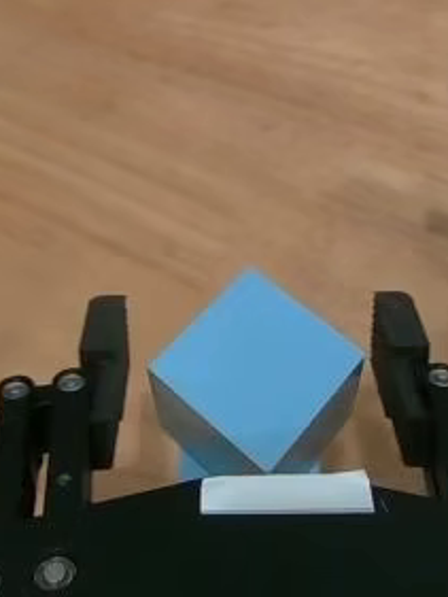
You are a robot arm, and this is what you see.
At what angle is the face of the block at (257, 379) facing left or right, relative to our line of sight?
2° right.

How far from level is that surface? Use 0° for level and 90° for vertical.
2°.

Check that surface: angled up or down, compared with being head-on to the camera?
Up.

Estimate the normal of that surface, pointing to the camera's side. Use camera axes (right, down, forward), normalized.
[-0.01, -0.45, -0.89]

